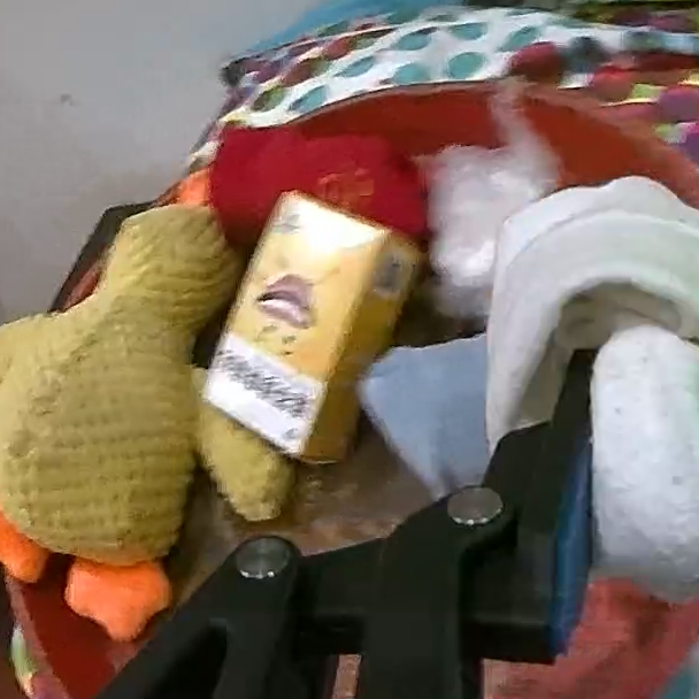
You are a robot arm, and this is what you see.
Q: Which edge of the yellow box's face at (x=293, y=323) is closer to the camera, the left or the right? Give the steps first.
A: Normal (right, down, forward): x=-0.50, y=-0.16, z=-0.85
Result: Right
